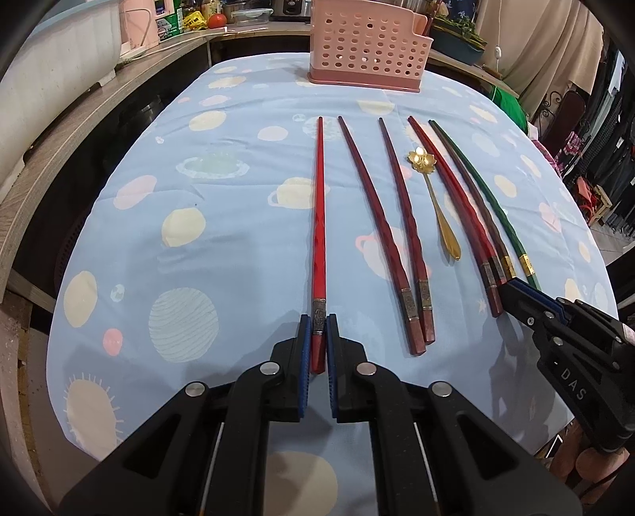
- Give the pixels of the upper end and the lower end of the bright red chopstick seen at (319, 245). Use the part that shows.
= (320, 117) and (318, 374)
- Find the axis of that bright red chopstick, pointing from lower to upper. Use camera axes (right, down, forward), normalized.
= (0.01, -0.87, 0.49)
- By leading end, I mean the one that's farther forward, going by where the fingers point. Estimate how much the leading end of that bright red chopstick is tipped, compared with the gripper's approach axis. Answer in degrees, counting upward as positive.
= 45
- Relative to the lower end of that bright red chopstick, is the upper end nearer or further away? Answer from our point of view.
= further away
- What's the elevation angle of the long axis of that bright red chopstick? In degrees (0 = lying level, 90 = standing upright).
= 0°
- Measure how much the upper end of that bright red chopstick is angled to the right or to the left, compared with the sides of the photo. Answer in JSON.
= {"direction": "none", "degrees": 0}
